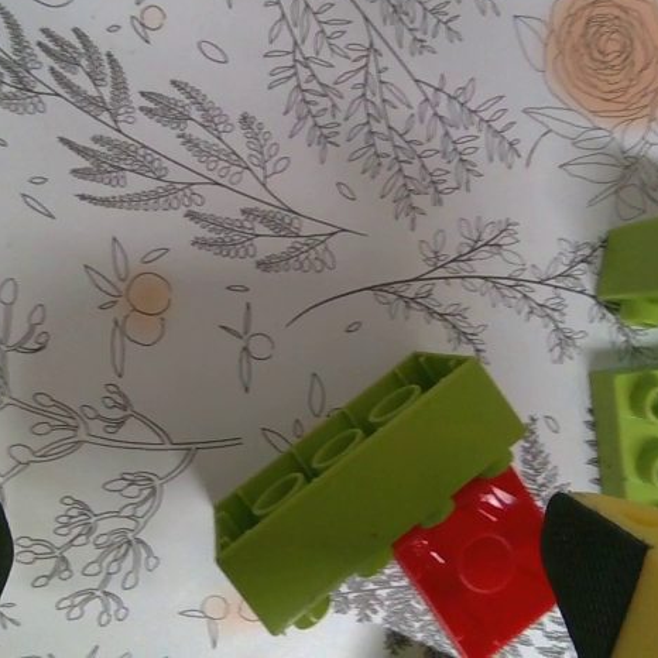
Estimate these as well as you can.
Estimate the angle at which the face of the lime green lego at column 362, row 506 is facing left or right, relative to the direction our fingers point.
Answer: 5 degrees right.
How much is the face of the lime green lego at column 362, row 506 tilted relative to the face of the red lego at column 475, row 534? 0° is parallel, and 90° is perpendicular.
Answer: 2 degrees.
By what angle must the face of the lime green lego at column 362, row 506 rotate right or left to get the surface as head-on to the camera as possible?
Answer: Turn it 14 degrees left.
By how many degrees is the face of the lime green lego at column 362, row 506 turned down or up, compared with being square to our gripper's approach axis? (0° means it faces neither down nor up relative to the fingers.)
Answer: 24 degrees up.
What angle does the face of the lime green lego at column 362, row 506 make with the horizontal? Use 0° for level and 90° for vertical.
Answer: 4 degrees.
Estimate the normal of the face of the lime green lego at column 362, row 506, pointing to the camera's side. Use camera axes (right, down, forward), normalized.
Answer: (0.18, 0.05, -0.98)
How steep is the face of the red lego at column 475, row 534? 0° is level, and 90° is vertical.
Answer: 4 degrees.
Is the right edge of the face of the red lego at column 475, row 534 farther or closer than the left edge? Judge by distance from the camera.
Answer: Farther.
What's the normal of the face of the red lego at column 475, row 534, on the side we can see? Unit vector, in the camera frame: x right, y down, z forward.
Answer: (0.21, 0.06, -0.98)
